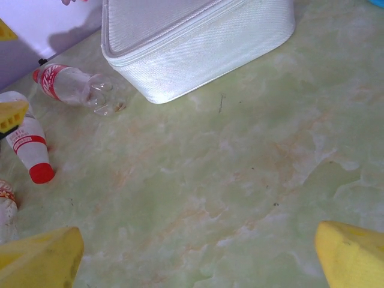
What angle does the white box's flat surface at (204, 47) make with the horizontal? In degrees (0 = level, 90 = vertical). 90°
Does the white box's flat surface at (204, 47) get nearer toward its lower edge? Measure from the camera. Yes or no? No
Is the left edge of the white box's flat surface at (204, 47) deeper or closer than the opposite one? Closer
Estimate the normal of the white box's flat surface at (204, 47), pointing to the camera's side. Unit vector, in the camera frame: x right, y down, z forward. (0.20, 0.84, -0.50)
